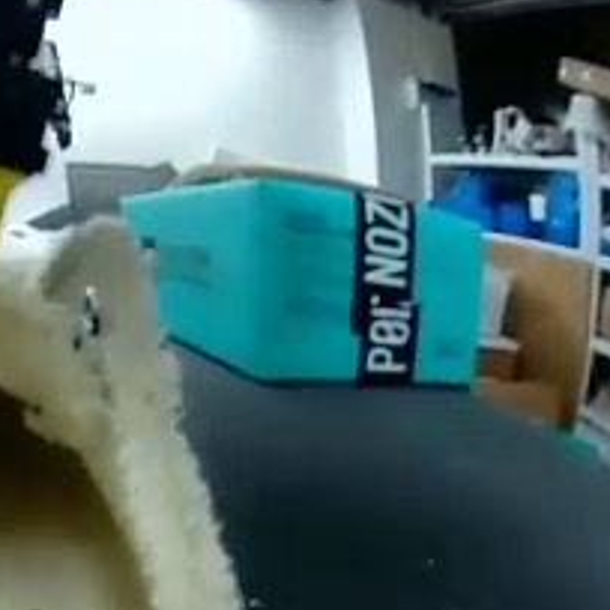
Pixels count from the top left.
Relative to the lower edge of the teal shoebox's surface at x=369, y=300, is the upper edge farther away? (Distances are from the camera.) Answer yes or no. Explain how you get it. Normal (right, down, forward): x=0.52, y=0.14, z=-0.84
Result: no
